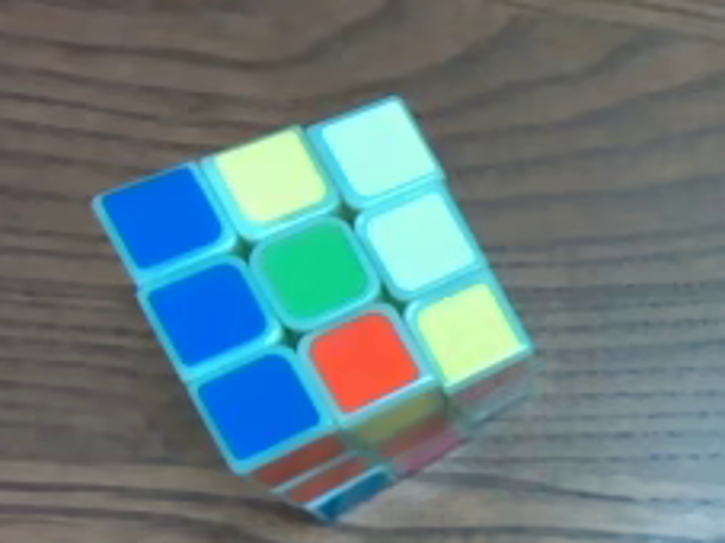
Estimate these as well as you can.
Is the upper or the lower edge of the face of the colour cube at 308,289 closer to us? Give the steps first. Normal (right, down, forward): x=-0.16, y=-0.34, z=-0.93
Result: Lower.
